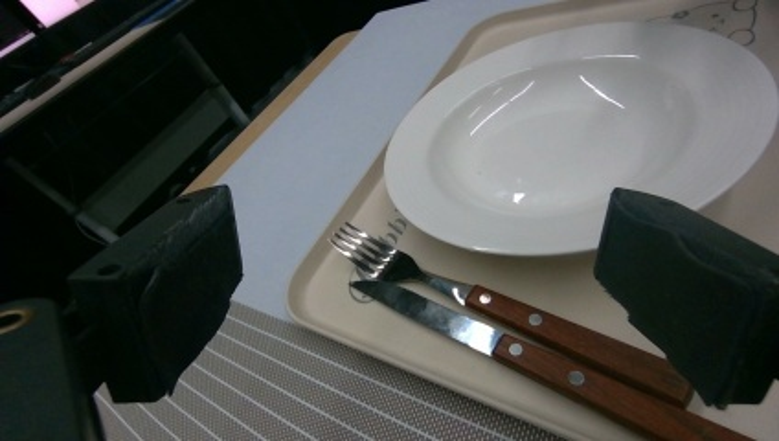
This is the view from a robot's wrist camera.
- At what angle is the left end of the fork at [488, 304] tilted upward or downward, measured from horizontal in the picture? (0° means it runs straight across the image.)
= 23 degrees up
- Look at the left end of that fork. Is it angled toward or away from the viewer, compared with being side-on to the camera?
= Away
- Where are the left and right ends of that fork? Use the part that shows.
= [331, 236] and [692, 391]
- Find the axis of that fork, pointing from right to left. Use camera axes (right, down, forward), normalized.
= x=-0.67, y=-0.22, z=0.71
